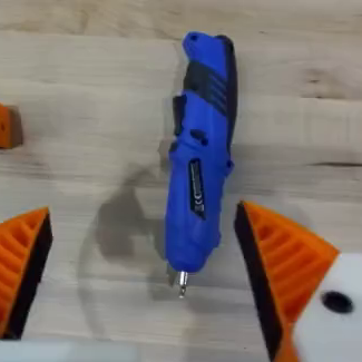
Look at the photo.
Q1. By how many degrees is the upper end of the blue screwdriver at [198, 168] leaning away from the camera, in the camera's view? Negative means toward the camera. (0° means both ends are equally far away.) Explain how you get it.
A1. Ends: upper [215, 33]; lower [181, 296]
Axis, lower to upper (right, down, forward): x=0.12, y=-0.99, z=0.07
Result: 7

